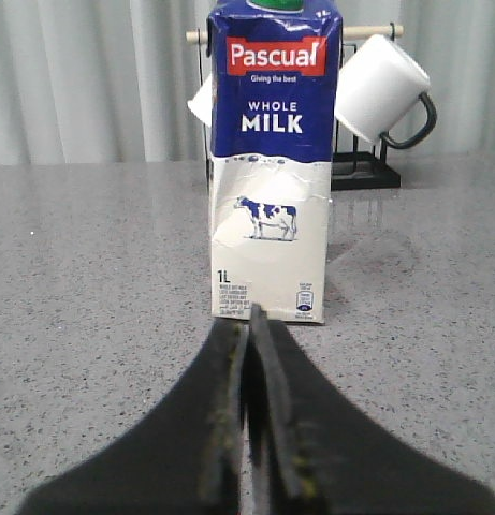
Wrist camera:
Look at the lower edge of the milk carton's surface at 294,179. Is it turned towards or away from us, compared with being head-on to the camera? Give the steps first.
Normal (right, down, forward): x=-0.14, y=0.38, z=-0.91
Result: Away from us.
